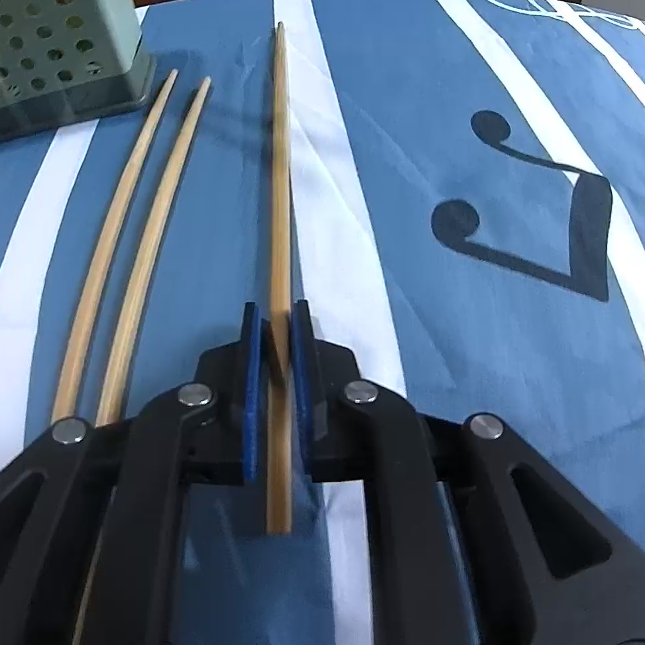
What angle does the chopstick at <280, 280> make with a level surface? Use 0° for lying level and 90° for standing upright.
0°
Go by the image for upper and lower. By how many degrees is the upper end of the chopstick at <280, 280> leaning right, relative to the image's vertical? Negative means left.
0
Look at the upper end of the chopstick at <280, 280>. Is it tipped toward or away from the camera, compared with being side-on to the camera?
Away
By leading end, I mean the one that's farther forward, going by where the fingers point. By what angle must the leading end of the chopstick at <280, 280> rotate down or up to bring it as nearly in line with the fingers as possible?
Turn it 38° down
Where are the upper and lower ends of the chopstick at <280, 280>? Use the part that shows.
<280, 22> and <278, 534>
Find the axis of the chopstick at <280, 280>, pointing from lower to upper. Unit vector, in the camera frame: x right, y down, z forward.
x=-0.05, y=-0.93, z=0.37
